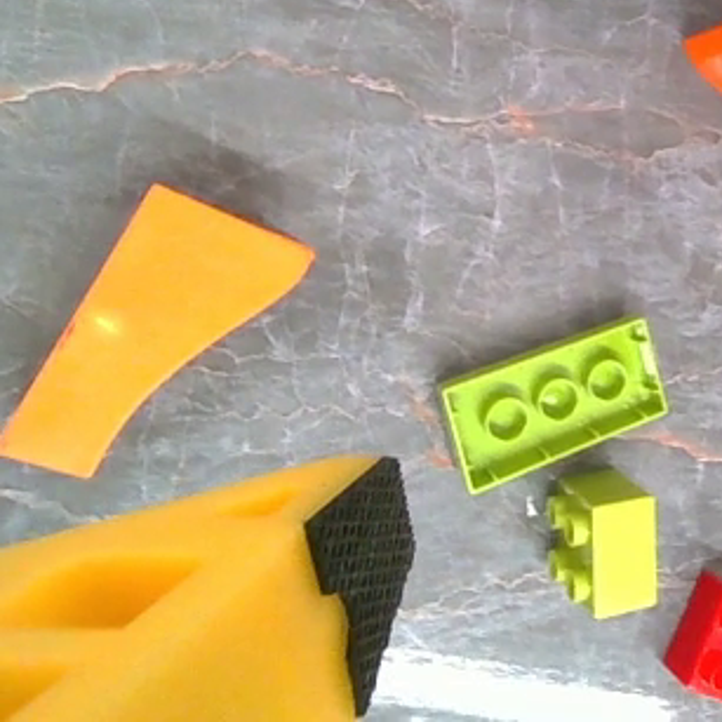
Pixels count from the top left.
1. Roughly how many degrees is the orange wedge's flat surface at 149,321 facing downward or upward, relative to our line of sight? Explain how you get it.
Normal (right, down, forward): (0.13, 0.17, -0.98)
Result: downward by 7°
